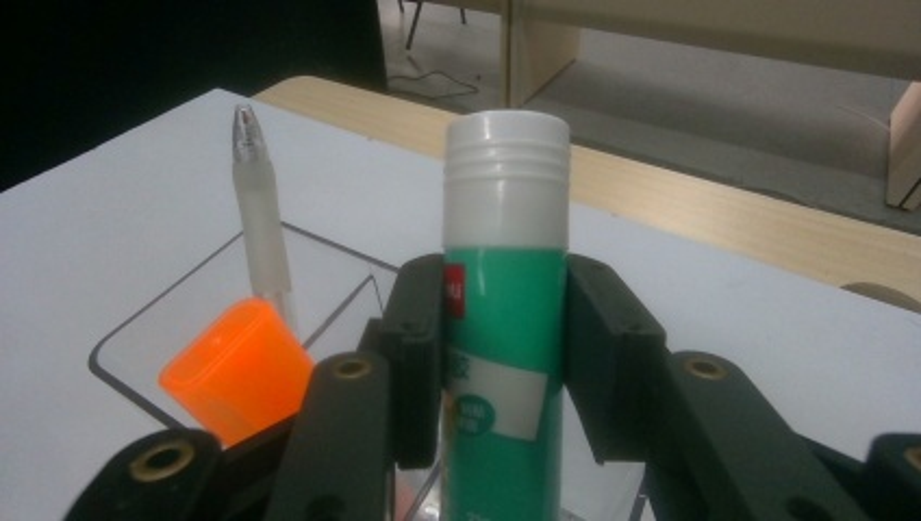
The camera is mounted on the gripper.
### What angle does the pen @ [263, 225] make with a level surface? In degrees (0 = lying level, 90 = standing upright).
59°

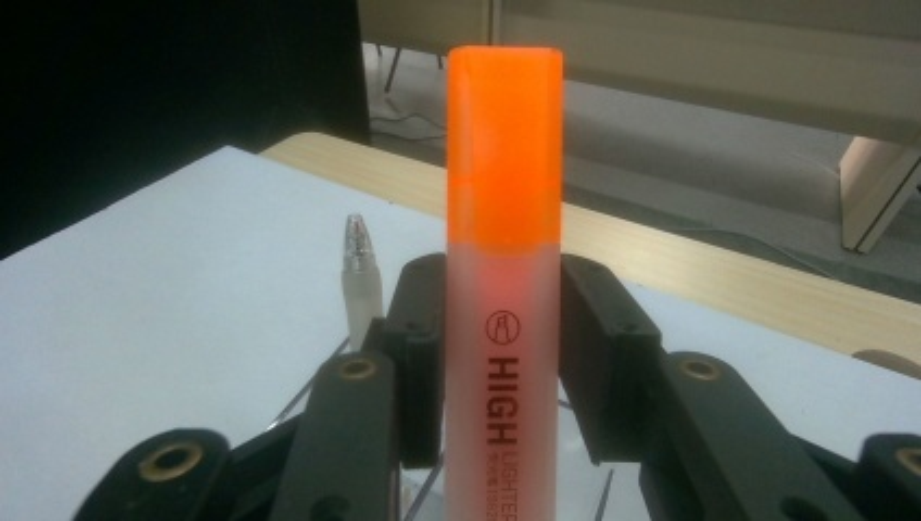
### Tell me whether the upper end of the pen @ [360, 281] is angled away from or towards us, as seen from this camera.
towards us

